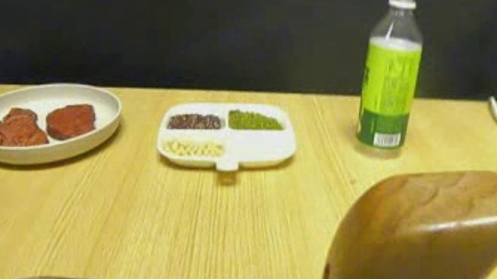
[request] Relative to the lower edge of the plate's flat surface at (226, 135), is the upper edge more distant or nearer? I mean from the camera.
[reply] more distant
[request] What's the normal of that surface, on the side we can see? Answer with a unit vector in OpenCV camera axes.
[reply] (0.01, -0.88, -0.47)
